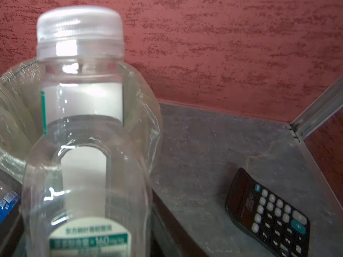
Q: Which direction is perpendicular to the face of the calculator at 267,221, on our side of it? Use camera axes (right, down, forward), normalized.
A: [0.35, -0.54, -0.77]
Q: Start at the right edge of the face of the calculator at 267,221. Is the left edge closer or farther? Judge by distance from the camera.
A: closer
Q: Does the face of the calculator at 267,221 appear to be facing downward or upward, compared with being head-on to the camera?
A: up
